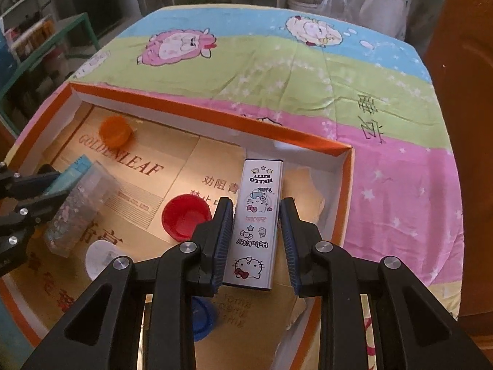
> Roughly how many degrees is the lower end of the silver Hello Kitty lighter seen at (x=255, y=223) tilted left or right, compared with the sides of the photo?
Left by 7°.
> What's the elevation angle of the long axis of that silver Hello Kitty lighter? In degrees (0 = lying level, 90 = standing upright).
2°.
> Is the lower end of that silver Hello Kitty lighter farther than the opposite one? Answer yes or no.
No.
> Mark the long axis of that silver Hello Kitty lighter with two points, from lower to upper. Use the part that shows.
(x=248, y=288) and (x=263, y=158)
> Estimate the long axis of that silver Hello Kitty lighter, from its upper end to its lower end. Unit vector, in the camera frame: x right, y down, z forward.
(-0.13, 0.88, -0.46)
